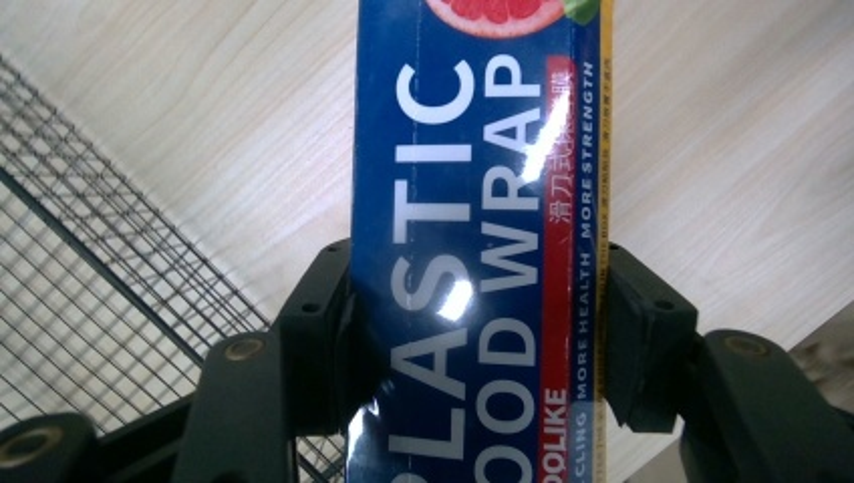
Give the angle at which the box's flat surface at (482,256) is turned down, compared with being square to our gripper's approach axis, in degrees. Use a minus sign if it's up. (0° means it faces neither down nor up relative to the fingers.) -19
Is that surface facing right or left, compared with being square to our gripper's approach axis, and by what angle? 9 degrees left
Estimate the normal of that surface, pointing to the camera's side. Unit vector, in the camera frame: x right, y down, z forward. [-0.14, -0.03, -0.99]
